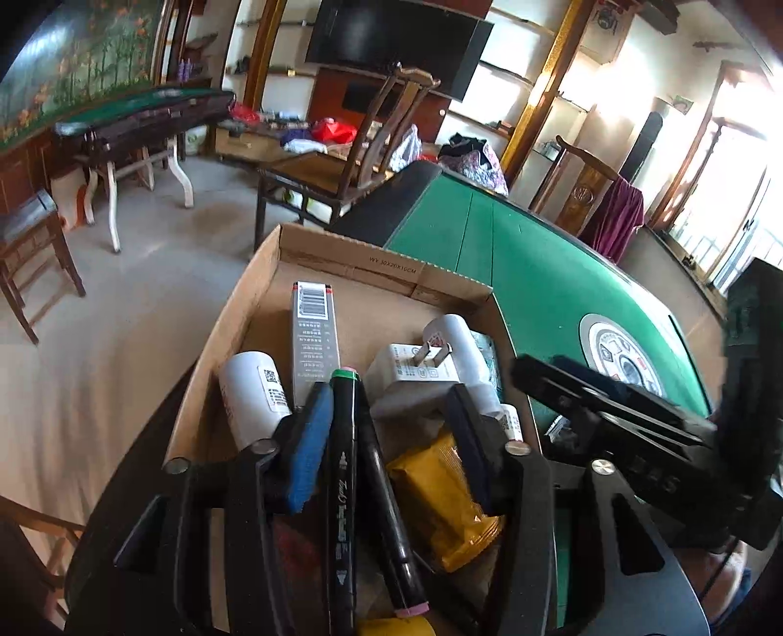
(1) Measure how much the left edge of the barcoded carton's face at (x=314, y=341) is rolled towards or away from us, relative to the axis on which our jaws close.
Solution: towards us by 18°
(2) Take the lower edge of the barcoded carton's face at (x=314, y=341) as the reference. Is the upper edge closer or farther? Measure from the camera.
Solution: farther
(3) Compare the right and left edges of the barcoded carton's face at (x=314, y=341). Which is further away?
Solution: the right edge
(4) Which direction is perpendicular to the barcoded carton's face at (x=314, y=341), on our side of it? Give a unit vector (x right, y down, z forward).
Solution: (0.33, -0.66, -0.67)
